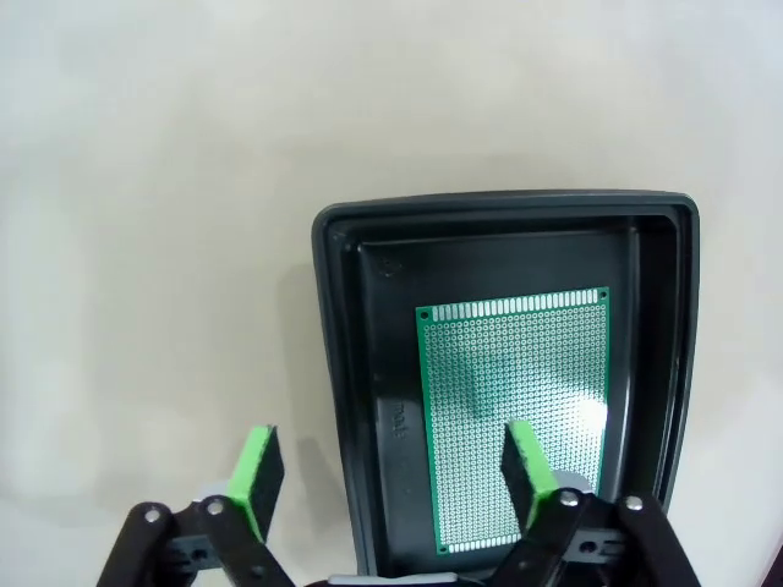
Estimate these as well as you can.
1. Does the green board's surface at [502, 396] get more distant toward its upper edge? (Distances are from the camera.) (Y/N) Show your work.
Normal (right, down, forward): (0.03, 0.16, -0.99)
Result: N
